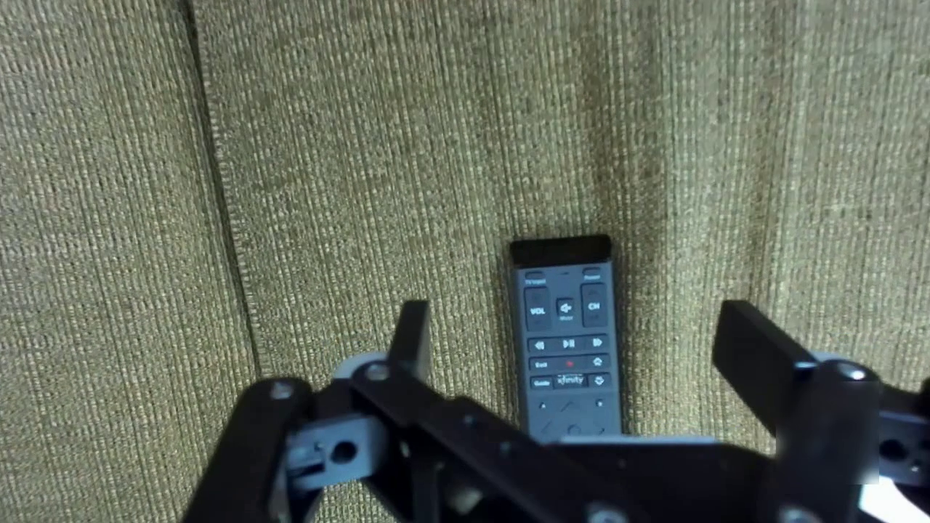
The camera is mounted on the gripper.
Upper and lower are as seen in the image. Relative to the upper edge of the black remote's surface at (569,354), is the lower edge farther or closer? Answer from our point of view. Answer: Farther.
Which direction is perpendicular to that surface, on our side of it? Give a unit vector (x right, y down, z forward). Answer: (-0.05, 0.20, -0.98)
